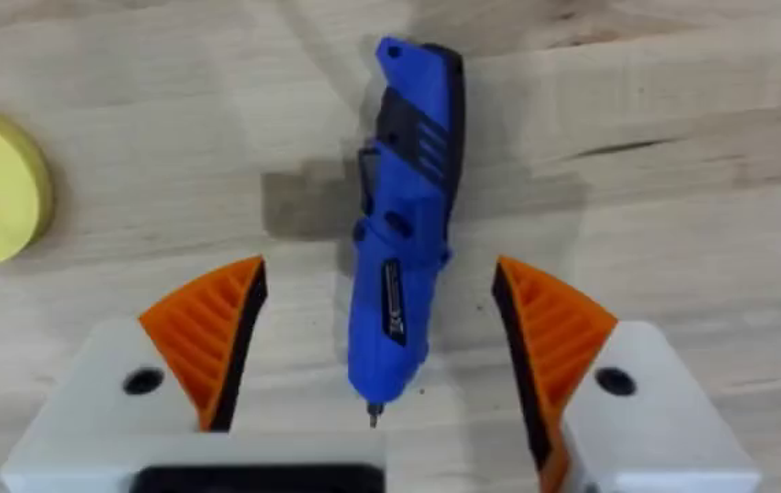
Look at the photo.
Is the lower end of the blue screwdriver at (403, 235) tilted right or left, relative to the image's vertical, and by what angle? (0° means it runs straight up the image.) 8 deg left.
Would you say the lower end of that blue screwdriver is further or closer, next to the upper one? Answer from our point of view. Further.
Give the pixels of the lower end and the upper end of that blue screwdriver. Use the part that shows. (374, 427) and (432, 41)
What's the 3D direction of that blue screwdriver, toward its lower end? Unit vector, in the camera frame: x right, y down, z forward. x=-0.13, y=0.95, z=0.29
